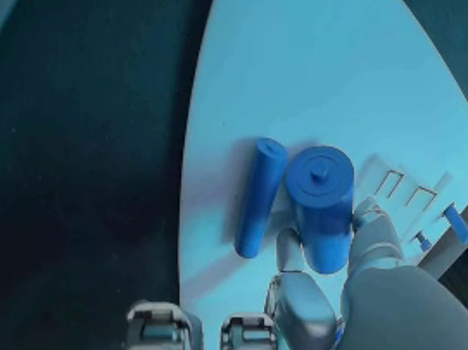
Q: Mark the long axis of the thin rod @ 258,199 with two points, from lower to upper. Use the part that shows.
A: 243,257 and 275,141
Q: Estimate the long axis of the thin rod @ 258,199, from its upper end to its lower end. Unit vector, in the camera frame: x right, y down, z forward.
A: [-0.21, 0.83, 0.52]
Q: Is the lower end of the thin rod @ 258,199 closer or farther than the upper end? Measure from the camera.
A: farther
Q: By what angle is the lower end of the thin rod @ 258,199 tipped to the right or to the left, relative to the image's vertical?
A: left by 16°
